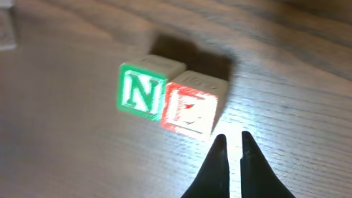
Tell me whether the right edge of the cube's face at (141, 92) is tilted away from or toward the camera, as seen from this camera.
toward the camera

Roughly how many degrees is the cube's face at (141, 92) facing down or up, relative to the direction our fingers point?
up by 13 degrees

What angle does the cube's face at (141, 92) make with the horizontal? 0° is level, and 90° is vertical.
1 degree

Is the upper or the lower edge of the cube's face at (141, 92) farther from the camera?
the lower edge

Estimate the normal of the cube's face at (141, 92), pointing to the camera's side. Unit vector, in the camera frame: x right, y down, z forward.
(-0.40, 0.32, -0.86)

